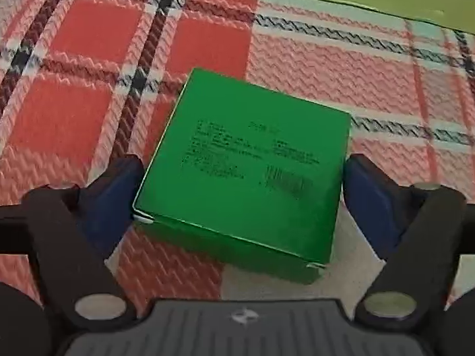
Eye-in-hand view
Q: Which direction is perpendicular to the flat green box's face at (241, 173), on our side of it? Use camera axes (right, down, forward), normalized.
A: x=0.13, y=-0.45, z=-0.89
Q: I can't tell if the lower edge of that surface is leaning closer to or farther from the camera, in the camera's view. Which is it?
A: Closer.
